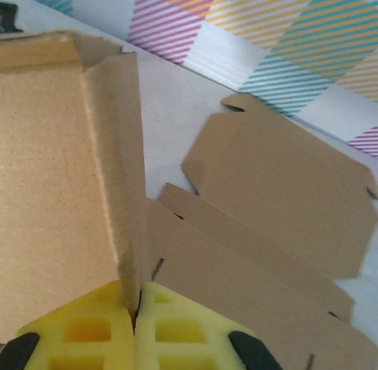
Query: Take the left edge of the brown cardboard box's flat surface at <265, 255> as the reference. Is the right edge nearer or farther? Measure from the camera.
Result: farther
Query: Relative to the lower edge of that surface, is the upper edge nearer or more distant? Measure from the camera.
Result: more distant
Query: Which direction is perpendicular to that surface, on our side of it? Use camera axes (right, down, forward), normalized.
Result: x=0.38, y=-0.35, z=-0.86
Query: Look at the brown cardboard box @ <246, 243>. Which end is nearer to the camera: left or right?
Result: left
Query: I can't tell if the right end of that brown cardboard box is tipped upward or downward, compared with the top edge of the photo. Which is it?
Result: down
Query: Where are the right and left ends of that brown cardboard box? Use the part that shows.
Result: <356, 311> and <162, 190>
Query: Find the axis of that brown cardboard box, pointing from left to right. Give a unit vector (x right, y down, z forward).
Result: x=0.84, y=0.53, z=0.15
